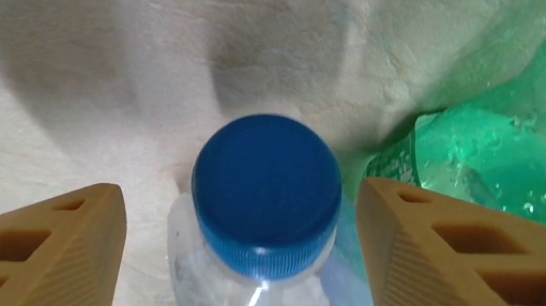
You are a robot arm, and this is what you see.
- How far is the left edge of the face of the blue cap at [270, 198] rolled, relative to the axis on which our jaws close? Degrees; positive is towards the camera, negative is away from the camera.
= 7
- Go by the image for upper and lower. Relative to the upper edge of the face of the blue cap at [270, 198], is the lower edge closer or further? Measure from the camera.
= Closer
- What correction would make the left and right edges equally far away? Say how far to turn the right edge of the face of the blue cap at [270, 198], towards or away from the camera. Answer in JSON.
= {"turn": "towards", "degrees": 11}
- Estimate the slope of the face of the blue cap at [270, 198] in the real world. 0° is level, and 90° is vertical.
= 76 degrees
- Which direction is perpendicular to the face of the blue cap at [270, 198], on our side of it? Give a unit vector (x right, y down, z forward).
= x=0.20, y=-0.27, z=-0.94
